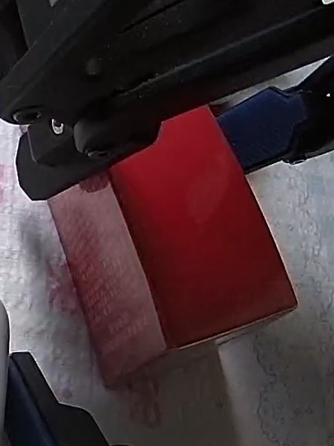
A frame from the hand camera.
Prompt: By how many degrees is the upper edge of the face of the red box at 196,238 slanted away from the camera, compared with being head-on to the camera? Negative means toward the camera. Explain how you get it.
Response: Normal (right, down, forward): [0.36, -0.44, -0.82]
Result: 27

